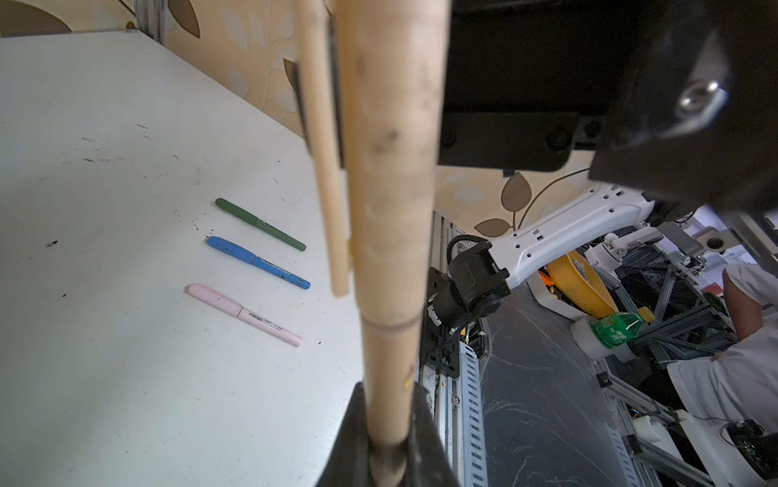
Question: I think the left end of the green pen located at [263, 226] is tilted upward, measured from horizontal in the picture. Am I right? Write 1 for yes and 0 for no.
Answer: 1

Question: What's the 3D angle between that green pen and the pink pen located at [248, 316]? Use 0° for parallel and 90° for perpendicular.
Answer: 6°.

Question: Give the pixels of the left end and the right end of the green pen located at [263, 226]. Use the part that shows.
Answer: [215, 200] and [305, 249]

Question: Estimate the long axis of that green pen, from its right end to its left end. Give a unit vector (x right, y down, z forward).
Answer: x=-0.84, y=-0.47, z=-0.27

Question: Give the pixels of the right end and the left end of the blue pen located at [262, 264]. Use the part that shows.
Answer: [309, 287] and [208, 237]

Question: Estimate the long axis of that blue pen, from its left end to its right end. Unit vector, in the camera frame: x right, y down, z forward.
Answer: x=0.84, y=0.46, z=0.28

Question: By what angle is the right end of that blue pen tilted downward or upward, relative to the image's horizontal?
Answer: 26° down.

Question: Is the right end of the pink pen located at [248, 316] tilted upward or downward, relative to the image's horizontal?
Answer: Down.

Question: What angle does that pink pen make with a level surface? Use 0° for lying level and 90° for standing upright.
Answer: 1°.

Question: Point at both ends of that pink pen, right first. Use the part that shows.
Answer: [301, 343] and [188, 285]

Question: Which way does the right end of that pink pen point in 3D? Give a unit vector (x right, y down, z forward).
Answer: x=0.85, y=0.50, z=0.17

